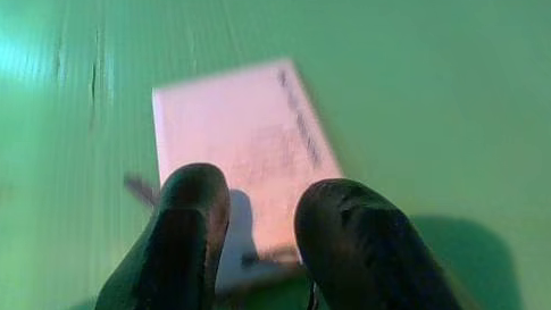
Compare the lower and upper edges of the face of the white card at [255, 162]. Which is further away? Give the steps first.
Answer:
Normal (right, down, forward): x=-0.07, y=-0.62, z=-0.78
Result: the upper edge
